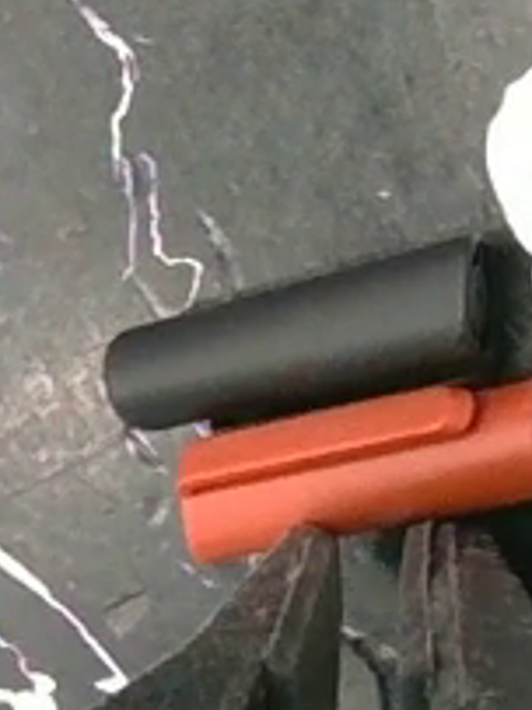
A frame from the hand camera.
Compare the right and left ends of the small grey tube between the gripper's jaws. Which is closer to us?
right
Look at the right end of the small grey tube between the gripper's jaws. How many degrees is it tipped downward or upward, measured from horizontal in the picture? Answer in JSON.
{"direction": "up", "degrees": 13}
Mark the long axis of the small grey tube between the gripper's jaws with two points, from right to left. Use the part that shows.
(501,302) and (106,392)
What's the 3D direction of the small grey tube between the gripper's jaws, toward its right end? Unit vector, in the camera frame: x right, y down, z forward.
x=0.83, y=-0.19, z=-0.52
